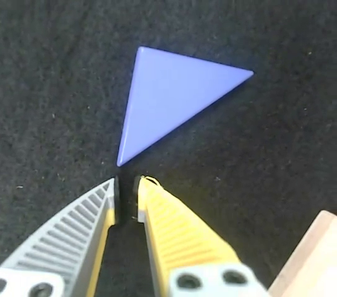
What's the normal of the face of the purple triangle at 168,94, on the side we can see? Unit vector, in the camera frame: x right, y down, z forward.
x=0.17, y=0.13, z=-0.98
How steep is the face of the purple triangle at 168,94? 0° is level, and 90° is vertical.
3 degrees
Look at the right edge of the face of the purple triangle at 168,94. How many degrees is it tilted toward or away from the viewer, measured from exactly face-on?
away from the viewer by 10 degrees
